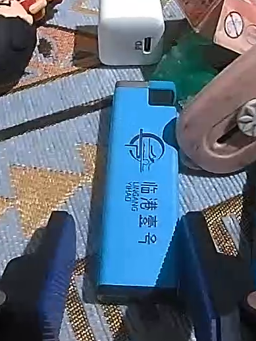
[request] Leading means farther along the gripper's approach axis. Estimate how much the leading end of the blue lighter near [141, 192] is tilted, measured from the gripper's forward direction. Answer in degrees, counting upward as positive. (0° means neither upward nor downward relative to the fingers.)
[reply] 37
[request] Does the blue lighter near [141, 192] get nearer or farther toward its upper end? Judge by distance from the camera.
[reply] farther
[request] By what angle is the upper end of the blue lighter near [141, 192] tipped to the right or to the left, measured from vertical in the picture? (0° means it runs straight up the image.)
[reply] 3 deg right
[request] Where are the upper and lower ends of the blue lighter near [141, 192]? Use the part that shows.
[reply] [146, 80] and [135, 304]
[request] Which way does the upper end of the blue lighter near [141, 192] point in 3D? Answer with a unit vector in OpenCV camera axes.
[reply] x=0.06, y=-0.86, z=0.50
